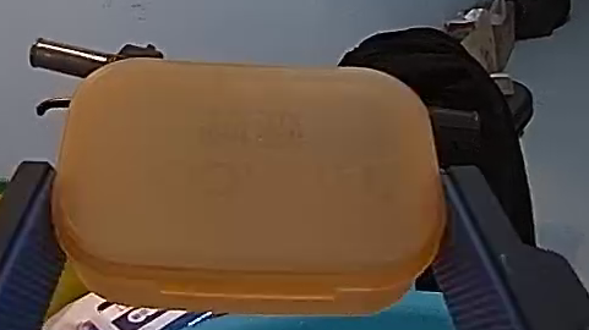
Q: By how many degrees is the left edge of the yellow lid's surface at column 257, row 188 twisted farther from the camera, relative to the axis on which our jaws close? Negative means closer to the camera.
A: 3
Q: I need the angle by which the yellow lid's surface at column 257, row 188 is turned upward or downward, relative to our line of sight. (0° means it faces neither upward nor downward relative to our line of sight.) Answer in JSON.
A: {"direction": "up", "degrees": 19}
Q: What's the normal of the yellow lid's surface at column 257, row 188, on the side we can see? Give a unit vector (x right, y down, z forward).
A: (0.02, -0.36, -0.93)
